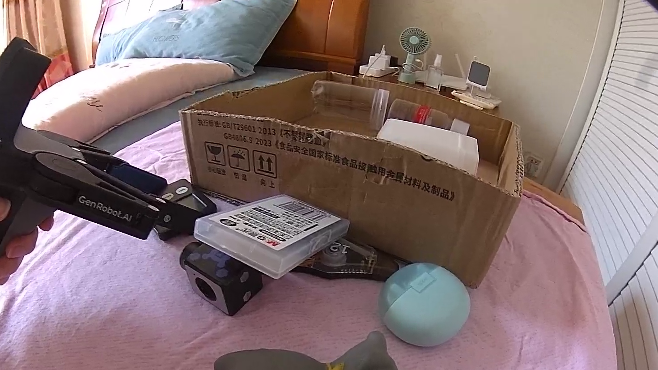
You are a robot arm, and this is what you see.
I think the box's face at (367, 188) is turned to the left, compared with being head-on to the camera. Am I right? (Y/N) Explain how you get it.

Normal (right, down, forward): x=-0.46, y=0.39, z=-0.80
Result: Y

